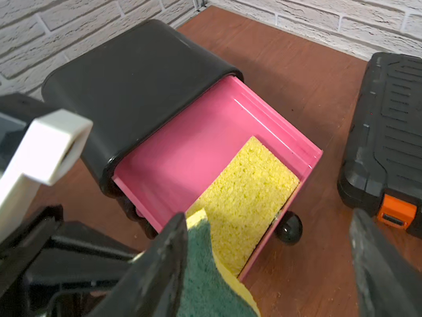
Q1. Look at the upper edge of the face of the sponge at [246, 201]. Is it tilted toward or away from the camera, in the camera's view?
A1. away

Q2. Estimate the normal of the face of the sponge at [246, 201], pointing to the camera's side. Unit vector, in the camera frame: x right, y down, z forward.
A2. x=-0.06, y=-0.34, z=-0.94

